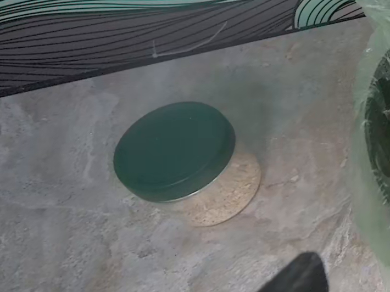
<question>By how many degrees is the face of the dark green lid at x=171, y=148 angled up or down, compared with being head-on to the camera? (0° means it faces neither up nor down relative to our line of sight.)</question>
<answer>Up by 26°</answer>
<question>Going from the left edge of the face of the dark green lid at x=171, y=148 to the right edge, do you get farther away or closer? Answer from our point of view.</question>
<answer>Closer</answer>
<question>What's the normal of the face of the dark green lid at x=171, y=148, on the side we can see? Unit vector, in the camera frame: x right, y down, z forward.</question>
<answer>x=-0.37, y=-0.40, z=-0.83</answer>
